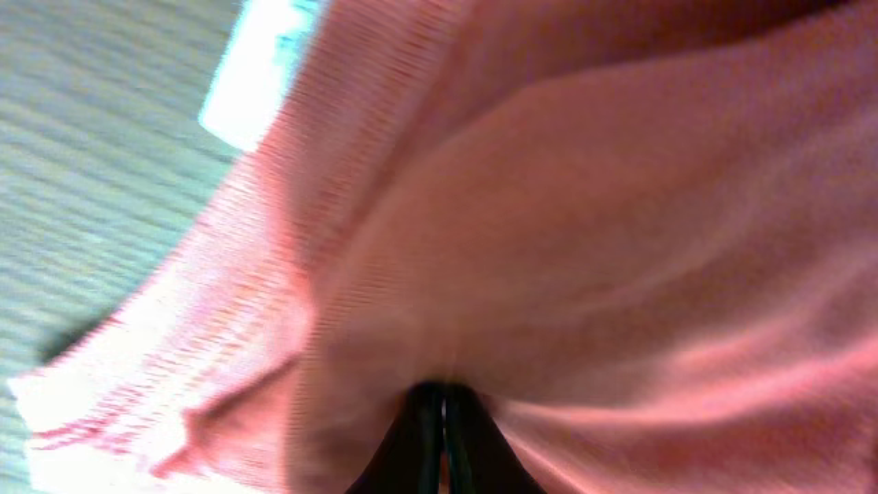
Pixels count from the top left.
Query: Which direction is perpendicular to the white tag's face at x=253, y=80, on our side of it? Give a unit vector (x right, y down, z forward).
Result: [0.00, 0.41, -0.91]
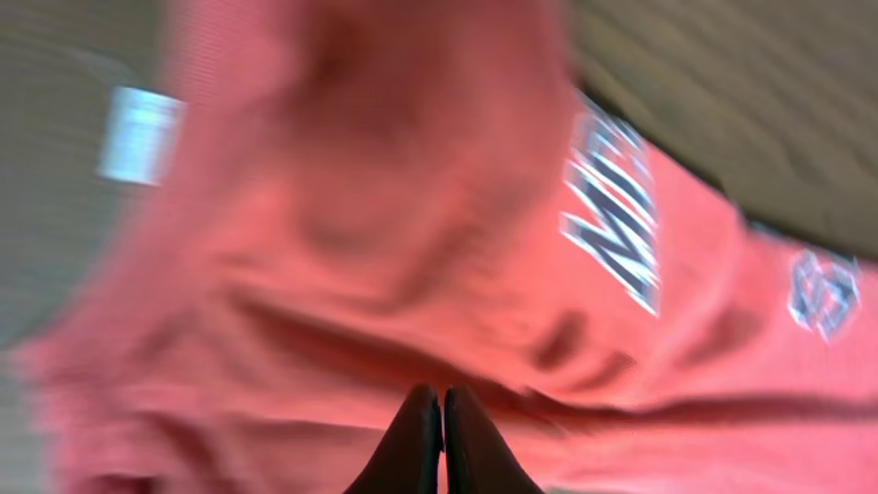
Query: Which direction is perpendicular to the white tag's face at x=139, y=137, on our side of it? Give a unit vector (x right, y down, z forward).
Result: [0.22, 0.25, -0.94]
